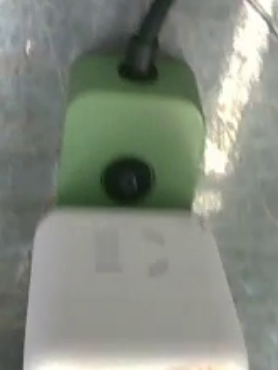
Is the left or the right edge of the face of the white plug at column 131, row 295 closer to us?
left
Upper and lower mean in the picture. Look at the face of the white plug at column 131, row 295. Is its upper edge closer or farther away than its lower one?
farther away
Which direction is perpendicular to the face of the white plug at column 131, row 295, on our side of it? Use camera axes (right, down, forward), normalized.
[0.15, -0.78, -0.61]
